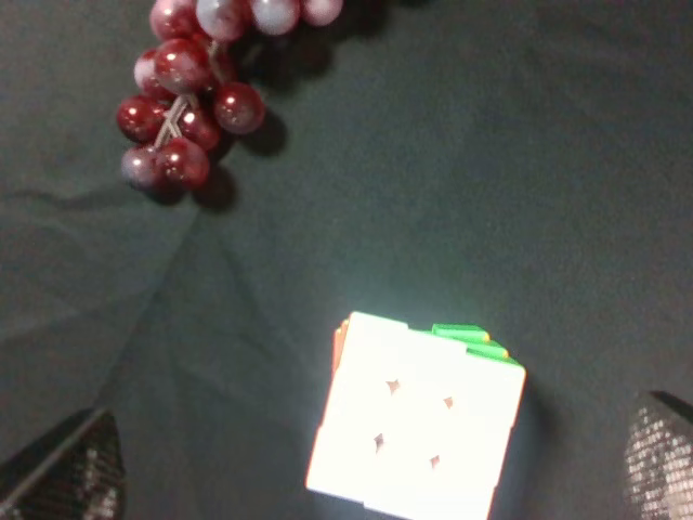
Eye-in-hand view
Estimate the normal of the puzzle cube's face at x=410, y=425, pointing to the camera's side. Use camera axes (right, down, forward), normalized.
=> x=-0.03, y=-0.07, z=-1.00
